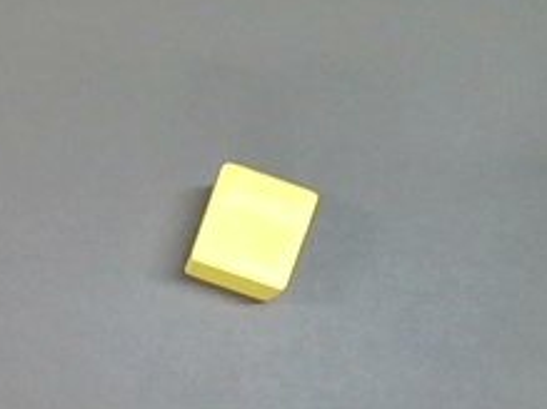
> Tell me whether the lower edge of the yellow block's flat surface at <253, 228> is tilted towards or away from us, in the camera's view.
Towards.
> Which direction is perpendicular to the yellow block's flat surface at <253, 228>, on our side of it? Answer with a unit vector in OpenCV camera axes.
[0.15, -0.19, -0.97]
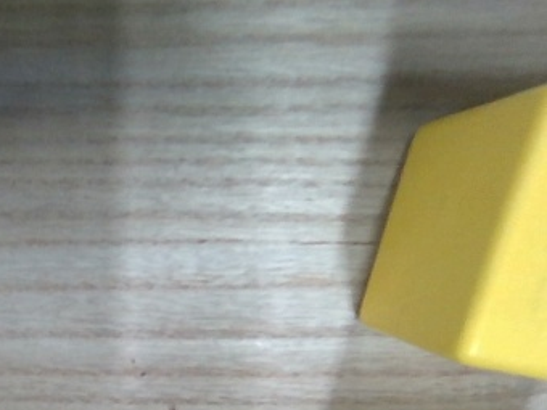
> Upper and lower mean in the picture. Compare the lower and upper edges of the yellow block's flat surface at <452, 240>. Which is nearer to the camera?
Lower.
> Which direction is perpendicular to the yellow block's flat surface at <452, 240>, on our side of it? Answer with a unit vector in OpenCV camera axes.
[-0.94, -0.23, -0.25]
